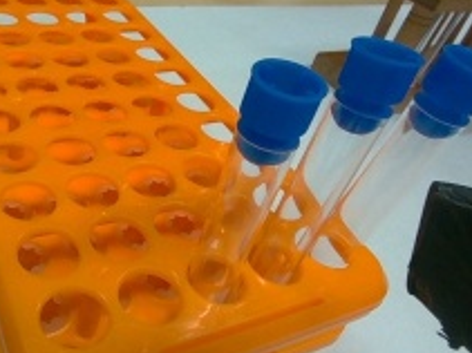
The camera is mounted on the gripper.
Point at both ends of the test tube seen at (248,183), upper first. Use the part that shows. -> (295,63) and (203,297)
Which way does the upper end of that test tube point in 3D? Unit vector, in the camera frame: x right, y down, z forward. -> [0.23, -0.67, -0.70]
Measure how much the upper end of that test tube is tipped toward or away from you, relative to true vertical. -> 8° toward me
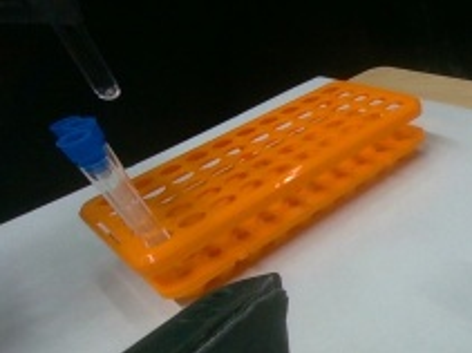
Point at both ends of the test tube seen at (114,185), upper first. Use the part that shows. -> (64,119) and (157,244)
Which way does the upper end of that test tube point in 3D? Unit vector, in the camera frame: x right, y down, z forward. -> [-0.36, -0.81, -0.47]
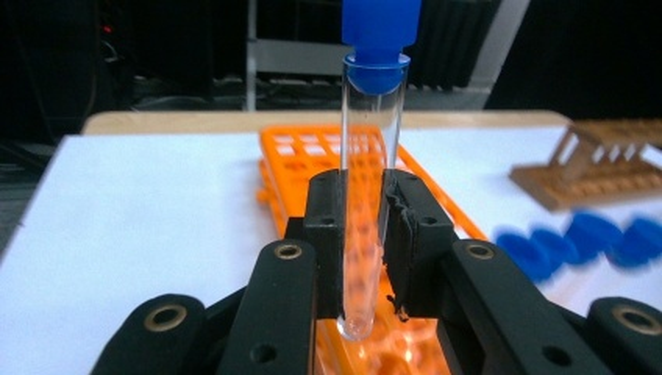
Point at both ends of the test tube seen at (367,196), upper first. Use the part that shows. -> (378,54) and (355,340)
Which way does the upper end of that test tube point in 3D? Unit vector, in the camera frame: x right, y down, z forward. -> [0.02, -0.90, -0.43]
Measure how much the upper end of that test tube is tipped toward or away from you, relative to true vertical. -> 8° away from me
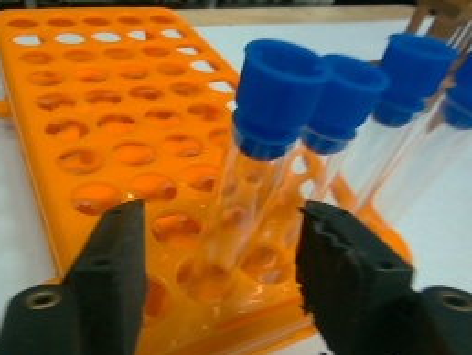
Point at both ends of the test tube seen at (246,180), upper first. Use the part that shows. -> (293,45) and (203,303)
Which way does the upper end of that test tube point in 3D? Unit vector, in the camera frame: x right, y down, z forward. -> [0.20, -0.66, -0.72]
